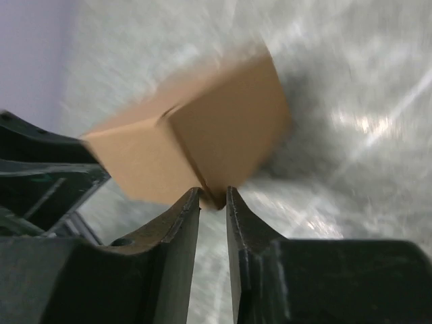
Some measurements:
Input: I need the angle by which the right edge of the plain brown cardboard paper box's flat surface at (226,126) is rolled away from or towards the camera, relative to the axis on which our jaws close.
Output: 46° away
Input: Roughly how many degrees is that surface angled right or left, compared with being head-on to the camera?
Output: 46° right
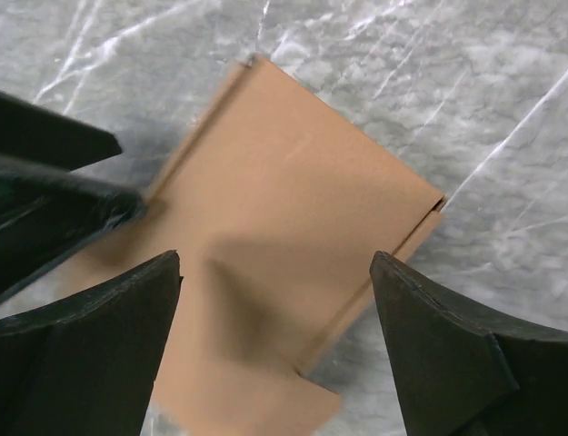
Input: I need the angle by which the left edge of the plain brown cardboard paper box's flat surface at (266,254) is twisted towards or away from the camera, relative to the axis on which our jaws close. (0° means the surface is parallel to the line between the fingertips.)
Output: 10° away
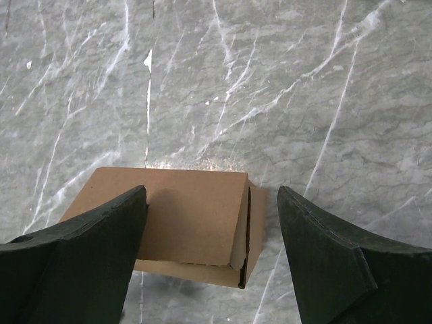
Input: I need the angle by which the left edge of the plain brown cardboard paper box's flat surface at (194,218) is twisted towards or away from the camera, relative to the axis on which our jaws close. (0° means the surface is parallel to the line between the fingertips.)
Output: 12° away
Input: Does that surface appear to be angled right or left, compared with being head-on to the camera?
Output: left
